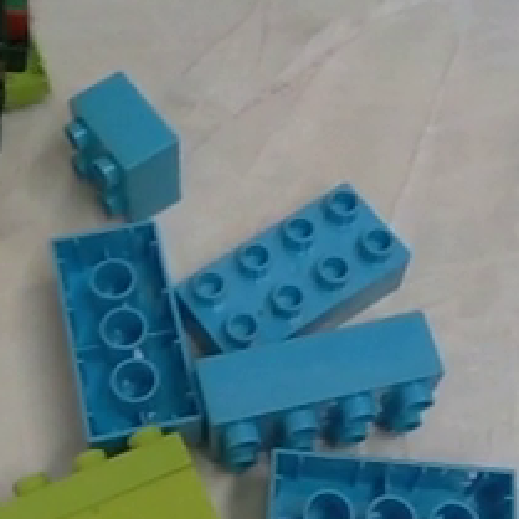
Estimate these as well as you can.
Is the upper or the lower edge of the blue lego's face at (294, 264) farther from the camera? upper
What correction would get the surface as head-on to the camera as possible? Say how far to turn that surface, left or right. turn it 6 deg left
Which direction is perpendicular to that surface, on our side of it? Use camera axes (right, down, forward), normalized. [0.05, -0.51, -0.86]
